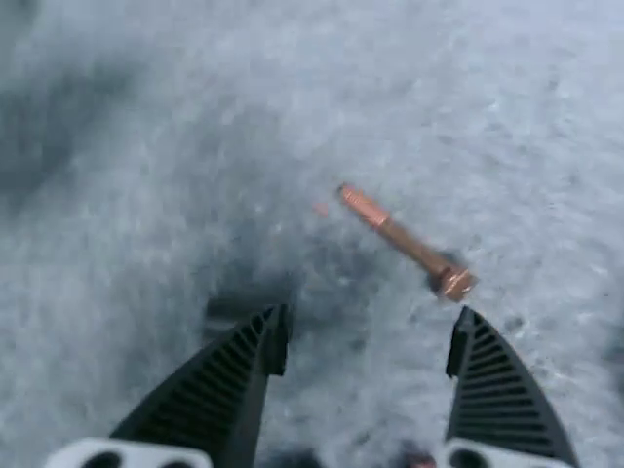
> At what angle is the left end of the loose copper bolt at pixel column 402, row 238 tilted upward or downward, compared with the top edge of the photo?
39 deg upward.
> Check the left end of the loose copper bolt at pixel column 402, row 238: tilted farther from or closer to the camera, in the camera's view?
Farther from the camera.
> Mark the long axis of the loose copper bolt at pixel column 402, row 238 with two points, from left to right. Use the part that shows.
column 338, row 187 and column 469, row 292
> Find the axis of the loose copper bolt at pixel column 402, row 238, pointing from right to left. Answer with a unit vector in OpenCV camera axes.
[-0.69, -0.61, 0.38]
